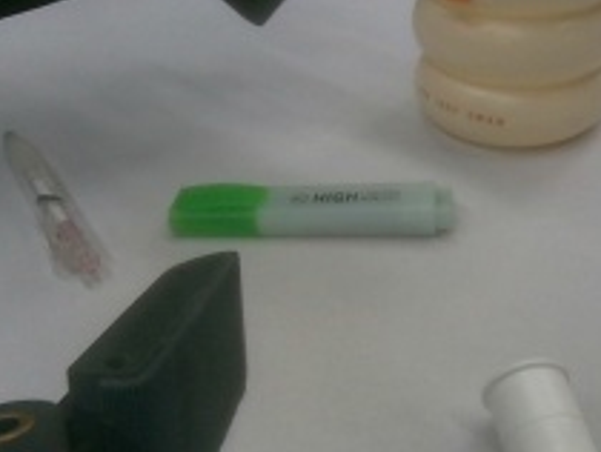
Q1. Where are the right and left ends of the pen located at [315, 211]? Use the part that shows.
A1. [453, 212] and [170, 209]

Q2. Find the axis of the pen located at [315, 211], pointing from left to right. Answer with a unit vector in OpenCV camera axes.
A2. x=0.97, y=0.01, z=-0.25

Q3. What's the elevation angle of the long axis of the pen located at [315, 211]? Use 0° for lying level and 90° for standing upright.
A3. 1°

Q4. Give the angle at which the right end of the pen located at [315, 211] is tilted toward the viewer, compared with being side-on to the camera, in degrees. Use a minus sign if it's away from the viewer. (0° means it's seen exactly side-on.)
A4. 14

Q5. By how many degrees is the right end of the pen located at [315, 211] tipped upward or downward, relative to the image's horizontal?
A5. 1° downward

